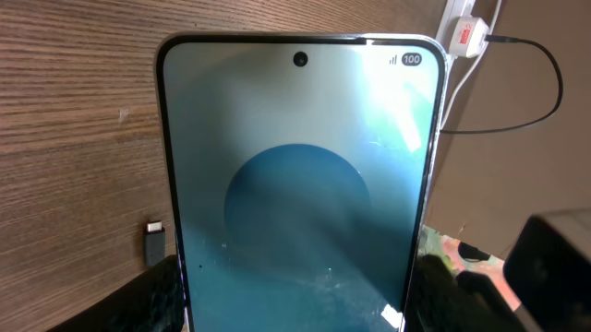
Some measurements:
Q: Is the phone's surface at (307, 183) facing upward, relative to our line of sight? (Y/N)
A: N
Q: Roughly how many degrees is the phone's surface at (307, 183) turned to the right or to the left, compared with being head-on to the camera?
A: 3 deg to the right
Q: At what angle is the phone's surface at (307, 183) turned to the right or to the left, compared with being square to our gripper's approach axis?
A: 1 deg to the right
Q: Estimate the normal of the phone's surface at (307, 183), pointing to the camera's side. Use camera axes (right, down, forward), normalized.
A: x=0.02, y=0.27, z=-0.96
